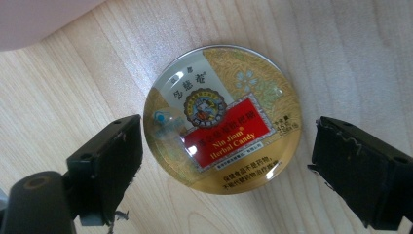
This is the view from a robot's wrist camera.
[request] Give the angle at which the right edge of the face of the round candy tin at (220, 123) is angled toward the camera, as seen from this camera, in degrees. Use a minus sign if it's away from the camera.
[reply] 2
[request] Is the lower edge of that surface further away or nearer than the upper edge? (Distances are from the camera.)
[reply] further away
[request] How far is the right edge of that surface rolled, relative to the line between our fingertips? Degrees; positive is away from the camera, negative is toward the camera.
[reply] -6
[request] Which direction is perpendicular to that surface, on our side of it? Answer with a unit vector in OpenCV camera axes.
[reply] (-0.10, 0.25, -0.96)
